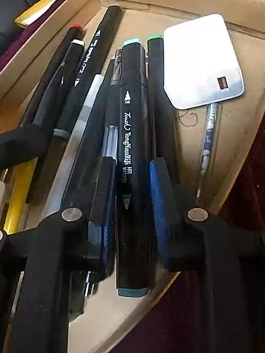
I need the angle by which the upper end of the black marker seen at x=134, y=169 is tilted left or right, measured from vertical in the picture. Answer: 0 degrees.
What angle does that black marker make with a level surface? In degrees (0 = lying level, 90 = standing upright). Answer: 1 degree.
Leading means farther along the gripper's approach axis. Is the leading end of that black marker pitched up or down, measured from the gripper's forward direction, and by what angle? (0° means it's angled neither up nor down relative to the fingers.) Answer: Up by 43 degrees.
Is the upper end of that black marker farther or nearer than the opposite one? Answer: Farther.
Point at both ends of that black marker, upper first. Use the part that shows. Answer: x=134, y=39 and x=133, y=296
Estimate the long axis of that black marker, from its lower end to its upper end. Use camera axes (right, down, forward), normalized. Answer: (0.01, -0.97, 0.25)
